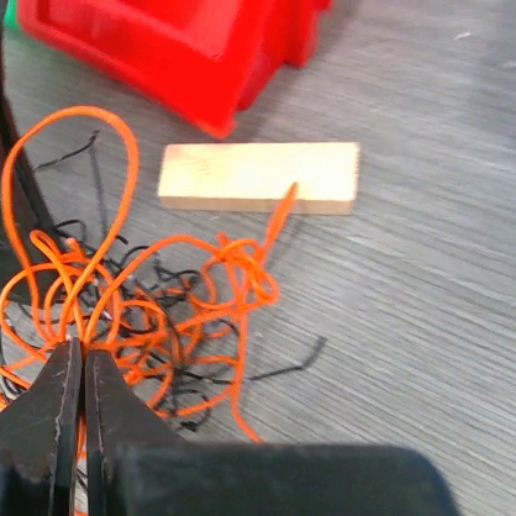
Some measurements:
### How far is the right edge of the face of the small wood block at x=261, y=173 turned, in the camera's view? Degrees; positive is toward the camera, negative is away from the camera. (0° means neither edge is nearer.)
4

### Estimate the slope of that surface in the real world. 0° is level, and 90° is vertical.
2°

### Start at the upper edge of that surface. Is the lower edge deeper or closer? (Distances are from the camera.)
closer

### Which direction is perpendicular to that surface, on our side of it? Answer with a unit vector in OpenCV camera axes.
[-0.06, -0.29, -0.95]

